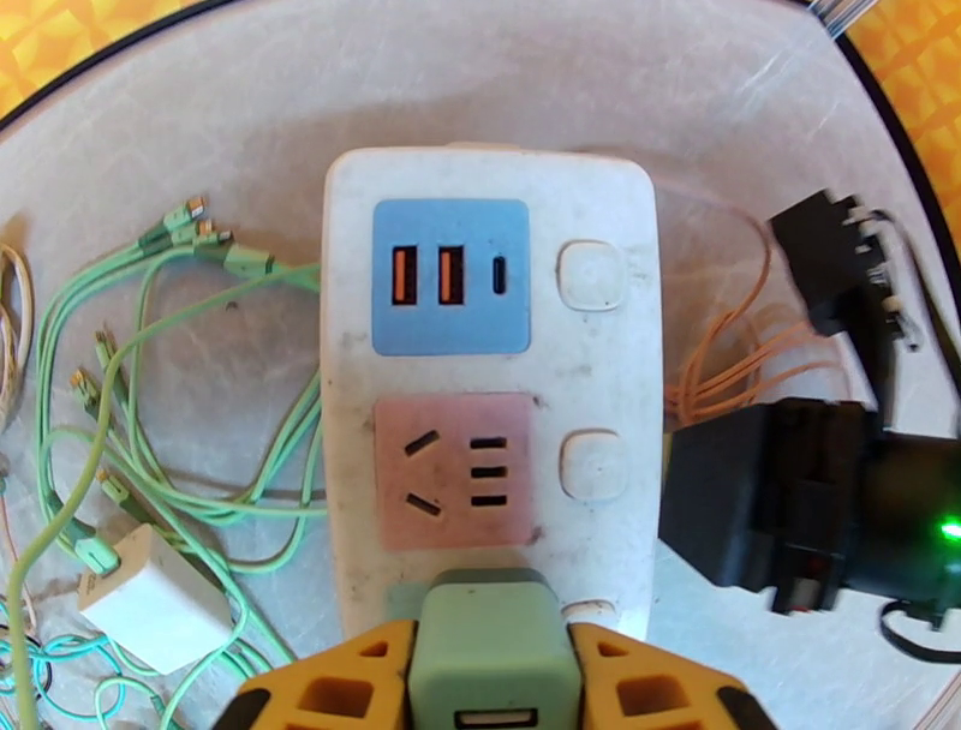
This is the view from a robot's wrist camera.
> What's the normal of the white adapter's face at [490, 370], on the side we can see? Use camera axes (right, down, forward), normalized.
[0.13, -0.02, -0.99]
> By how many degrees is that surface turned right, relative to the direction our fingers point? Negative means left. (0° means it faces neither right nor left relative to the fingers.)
8
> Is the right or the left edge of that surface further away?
the right edge
